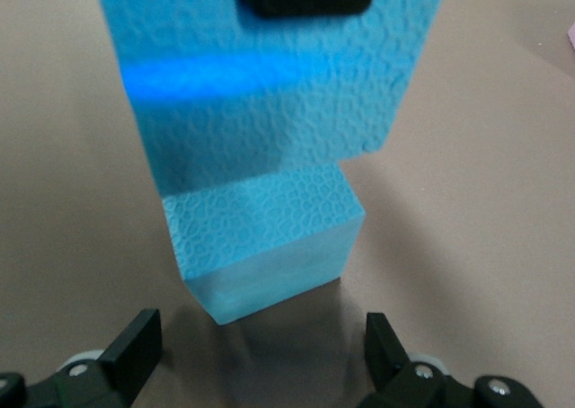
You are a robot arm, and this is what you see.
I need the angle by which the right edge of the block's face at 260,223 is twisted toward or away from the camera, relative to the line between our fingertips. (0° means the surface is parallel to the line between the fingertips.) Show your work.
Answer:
Normal (right, down, forward): x=0.02, y=-0.48, z=-0.88
Line between the fingertips: x=1.00, y=-0.01, z=0.00
Result: Away from the camera by 2°.
